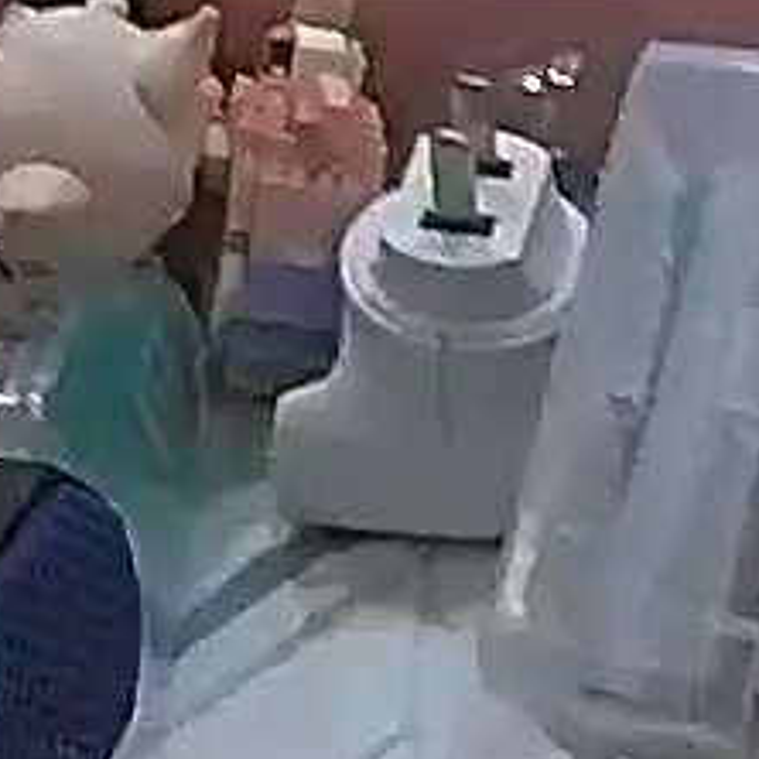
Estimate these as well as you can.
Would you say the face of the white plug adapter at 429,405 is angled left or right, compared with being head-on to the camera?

left

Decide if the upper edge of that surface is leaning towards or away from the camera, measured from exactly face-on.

towards

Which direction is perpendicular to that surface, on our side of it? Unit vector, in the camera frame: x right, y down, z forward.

x=-0.23, y=0.45, z=-0.86

